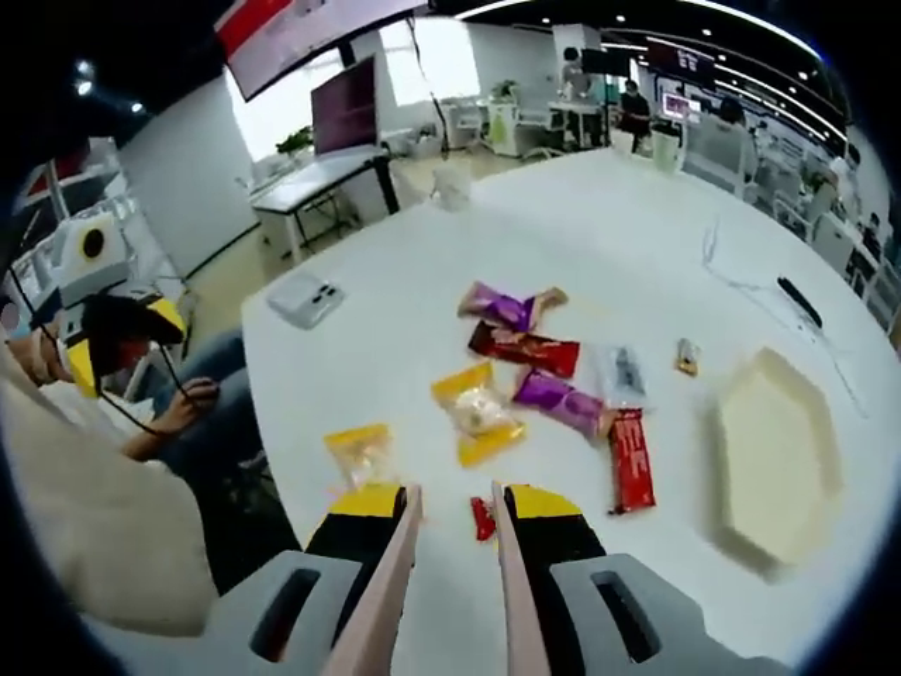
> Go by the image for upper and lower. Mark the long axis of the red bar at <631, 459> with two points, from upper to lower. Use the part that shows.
<623, 408> and <635, 510>
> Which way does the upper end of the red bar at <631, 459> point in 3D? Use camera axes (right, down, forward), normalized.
x=0.10, y=-0.77, z=0.64
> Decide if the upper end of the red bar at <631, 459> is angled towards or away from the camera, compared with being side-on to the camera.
away
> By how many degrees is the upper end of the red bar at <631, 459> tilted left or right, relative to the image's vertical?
7 degrees left
